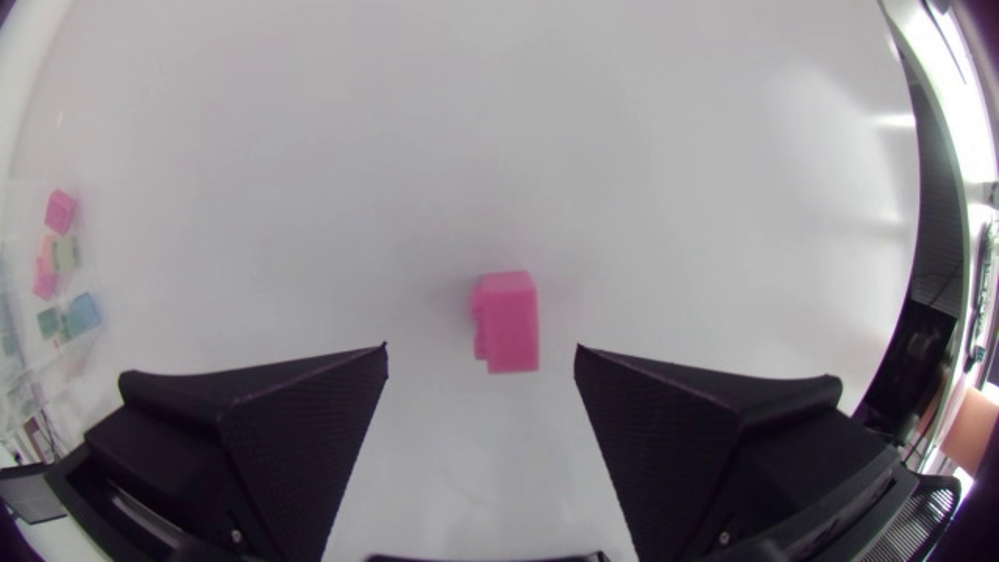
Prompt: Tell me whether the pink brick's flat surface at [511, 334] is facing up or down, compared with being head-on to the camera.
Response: down

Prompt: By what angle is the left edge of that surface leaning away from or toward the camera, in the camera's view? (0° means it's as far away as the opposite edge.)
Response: toward by 6°

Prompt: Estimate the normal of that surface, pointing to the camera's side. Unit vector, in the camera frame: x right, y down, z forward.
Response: x=0.06, y=0.23, z=-0.97

